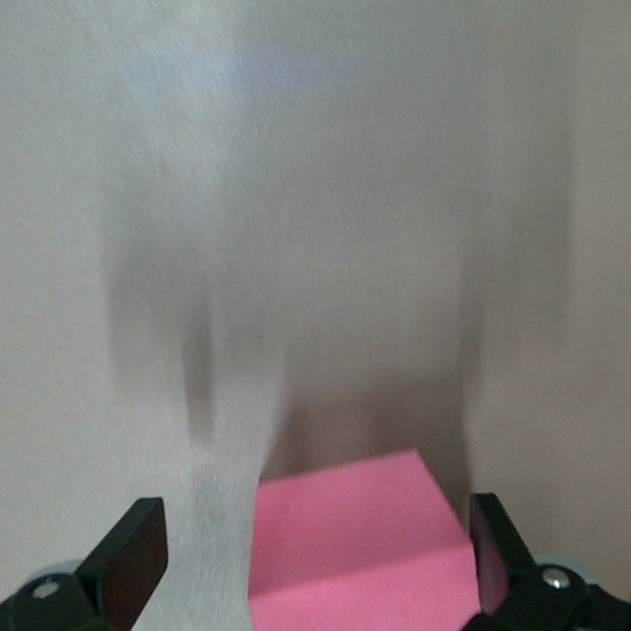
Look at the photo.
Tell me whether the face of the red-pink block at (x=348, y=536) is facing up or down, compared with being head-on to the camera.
up
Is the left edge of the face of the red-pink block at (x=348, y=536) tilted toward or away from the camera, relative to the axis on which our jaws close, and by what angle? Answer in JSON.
{"direction": "away", "degrees": 7}
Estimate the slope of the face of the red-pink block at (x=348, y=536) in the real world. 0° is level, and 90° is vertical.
89 degrees
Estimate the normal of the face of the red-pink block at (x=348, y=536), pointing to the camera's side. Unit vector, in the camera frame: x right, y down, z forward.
x=-0.14, y=-0.98, z=-0.13
